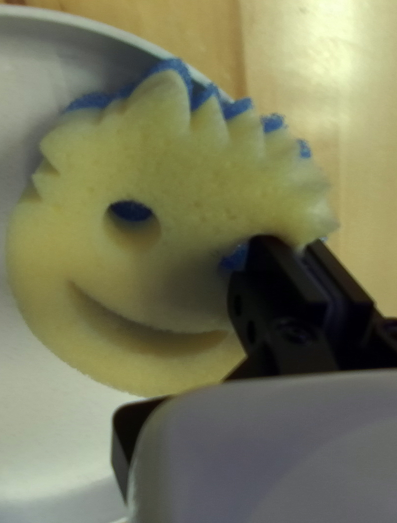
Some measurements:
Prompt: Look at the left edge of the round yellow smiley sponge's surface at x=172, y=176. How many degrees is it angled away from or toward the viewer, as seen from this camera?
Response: away by 3°

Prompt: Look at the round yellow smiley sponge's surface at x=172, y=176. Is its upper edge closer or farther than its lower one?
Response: closer

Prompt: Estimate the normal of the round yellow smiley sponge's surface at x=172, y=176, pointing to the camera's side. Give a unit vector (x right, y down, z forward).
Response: [-0.01, 0.50, -0.87]

